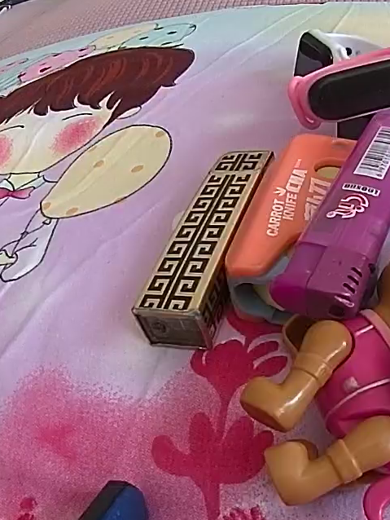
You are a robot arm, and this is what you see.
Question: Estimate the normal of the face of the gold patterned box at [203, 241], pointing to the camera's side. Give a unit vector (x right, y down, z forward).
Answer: (-0.27, -0.73, -0.62)

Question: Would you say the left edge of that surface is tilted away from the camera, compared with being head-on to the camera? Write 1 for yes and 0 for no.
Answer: 1

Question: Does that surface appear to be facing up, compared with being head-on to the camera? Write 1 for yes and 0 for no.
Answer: 1

